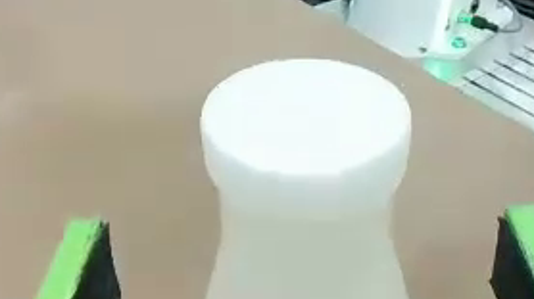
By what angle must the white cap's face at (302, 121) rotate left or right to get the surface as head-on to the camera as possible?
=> 0°.
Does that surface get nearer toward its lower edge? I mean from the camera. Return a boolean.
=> True
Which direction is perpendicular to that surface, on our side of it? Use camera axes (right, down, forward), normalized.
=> x=-0.02, y=-0.79, z=-0.62
